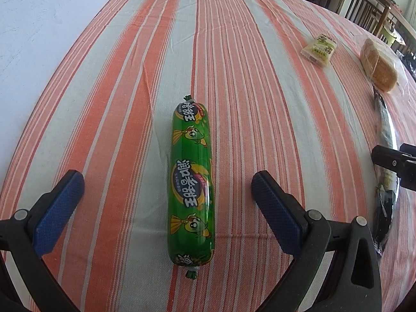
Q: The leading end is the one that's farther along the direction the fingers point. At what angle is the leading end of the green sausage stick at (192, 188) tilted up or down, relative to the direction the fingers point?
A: 41 degrees up.
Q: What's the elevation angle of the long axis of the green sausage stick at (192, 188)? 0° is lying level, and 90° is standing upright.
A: 1 degree.
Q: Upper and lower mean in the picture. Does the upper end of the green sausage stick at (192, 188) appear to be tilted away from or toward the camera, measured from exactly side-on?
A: Away.
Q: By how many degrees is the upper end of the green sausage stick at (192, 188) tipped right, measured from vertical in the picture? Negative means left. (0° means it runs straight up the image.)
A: 0
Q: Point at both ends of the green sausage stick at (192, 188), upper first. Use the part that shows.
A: (190, 95) and (190, 279)
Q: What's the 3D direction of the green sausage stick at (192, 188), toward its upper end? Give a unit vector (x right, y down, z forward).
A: [-0.06, -0.92, 0.38]
